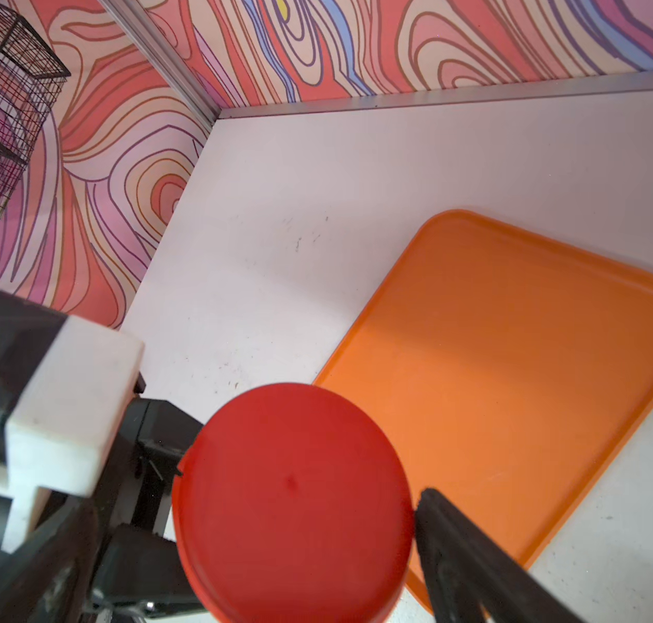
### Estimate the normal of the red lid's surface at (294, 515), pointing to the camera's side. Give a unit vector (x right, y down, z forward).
(0.19, -0.58, -0.80)

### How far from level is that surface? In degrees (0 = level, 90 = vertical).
36 deg

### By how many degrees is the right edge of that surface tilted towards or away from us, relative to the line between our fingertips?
away by 2 deg

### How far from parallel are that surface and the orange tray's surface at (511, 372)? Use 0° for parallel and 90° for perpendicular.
36 deg

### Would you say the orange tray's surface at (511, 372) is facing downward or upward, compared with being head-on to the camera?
up

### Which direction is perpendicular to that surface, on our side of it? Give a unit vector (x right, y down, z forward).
(-0.38, -0.33, -0.86)

